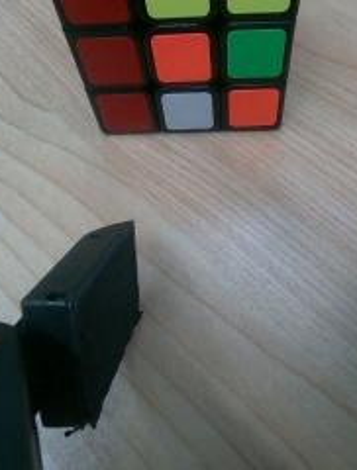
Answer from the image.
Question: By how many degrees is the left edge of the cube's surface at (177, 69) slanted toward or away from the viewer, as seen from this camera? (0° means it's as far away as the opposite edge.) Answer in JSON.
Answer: {"direction": "away", "degrees": 3}

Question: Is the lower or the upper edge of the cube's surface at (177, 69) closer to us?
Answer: Upper.

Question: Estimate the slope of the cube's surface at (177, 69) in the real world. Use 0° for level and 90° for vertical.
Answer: 89 degrees.

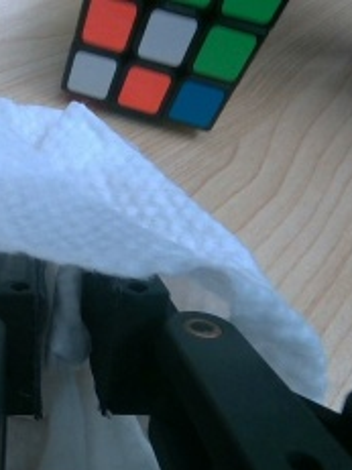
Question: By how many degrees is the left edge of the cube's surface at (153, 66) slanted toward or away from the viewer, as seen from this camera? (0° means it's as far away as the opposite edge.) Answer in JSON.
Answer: {"direction": "away", "degrees": 5}

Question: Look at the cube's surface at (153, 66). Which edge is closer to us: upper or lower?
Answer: Upper.

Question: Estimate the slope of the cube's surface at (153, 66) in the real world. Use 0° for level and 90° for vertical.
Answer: 84 degrees.

